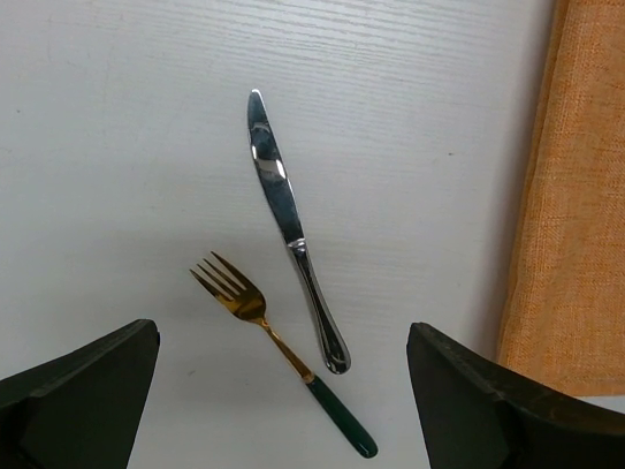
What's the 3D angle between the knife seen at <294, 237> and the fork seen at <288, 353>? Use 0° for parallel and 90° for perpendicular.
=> 18 degrees
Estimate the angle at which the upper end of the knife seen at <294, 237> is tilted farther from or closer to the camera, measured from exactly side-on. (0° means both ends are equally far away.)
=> Closer to the camera by 15 degrees
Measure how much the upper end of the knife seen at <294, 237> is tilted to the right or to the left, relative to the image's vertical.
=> To the left by 19 degrees
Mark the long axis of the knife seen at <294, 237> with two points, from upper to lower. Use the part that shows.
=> <244, 93> and <341, 373>
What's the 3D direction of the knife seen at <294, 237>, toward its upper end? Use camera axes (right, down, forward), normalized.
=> [-0.31, -0.92, -0.23]
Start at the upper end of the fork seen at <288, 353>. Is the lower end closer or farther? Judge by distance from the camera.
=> Farther
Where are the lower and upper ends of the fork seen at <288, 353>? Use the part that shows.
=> <374, 455> and <207, 256>
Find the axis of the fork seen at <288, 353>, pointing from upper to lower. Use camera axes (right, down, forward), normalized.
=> [0.59, 0.78, 0.20]
